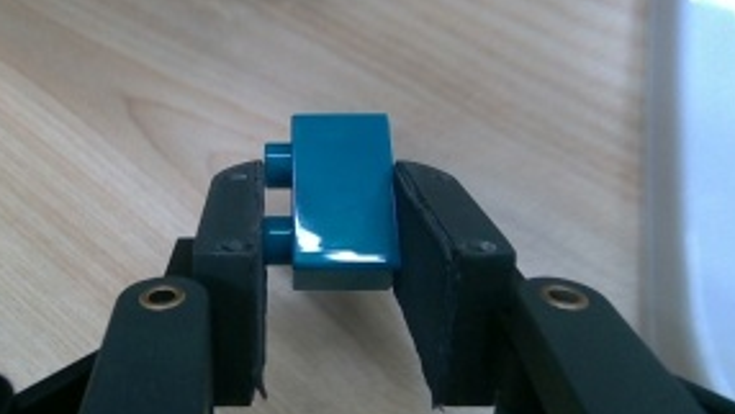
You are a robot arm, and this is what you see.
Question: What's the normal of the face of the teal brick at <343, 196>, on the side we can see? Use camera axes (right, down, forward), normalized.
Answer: (0.13, -0.50, -0.86)

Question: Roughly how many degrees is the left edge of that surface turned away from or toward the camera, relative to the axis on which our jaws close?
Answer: 0 deg

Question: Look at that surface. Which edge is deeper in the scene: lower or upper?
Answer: Upper

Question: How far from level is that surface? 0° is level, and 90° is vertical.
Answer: 9 deg

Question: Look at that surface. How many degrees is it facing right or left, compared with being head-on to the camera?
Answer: Right by 6 deg

